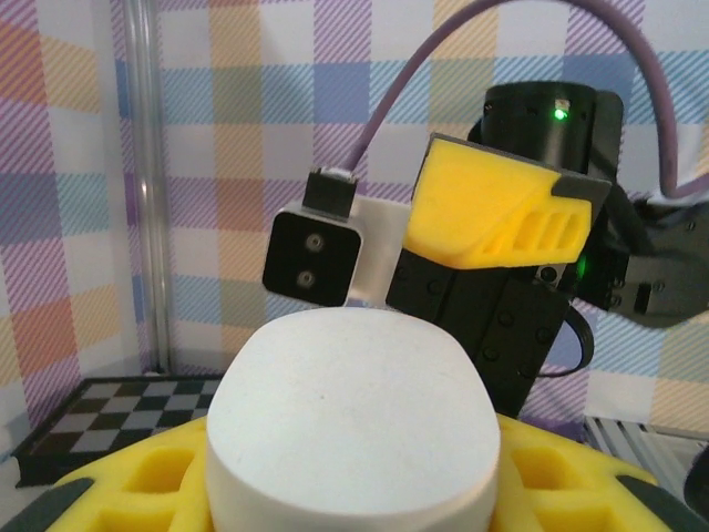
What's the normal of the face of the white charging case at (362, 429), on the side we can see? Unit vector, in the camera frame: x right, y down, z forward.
x=0.09, y=-0.91, z=-0.40
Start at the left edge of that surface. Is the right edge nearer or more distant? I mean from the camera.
more distant
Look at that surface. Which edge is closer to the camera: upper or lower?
lower
